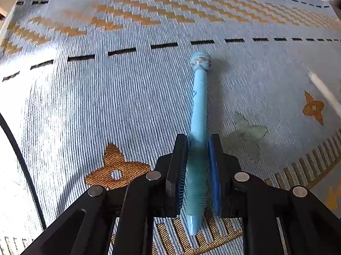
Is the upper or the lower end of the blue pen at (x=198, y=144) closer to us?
the lower end

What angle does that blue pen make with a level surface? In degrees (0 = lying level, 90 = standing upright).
1 degree

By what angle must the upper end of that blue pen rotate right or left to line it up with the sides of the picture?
turn it left by 2 degrees

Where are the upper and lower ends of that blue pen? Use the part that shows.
(x=201, y=52) and (x=194, y=236)

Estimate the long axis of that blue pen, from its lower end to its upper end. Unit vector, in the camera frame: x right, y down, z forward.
(0.10, -0.92, 0.38)

